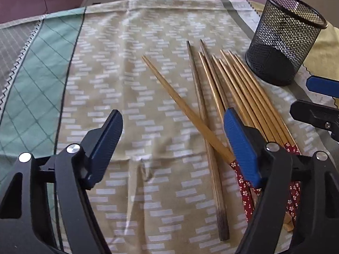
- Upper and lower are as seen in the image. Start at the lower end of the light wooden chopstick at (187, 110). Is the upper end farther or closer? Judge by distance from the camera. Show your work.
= Ends: upper (142, 56); lower (232, 161)
Axis, lower to upper (right, down, forward): x=-0.54, y=-0.74, z=0.39
Result: Farther
